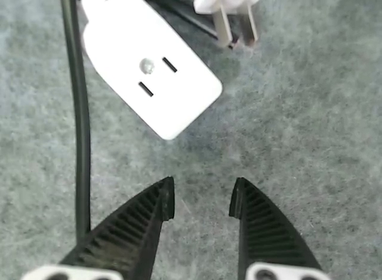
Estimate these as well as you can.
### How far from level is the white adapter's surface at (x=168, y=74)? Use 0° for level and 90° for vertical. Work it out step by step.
Normal (right, down, forward): [0.01, 0.21, -0.98]
Up: [0.04, 0.24, -0.97]
Result: 2°

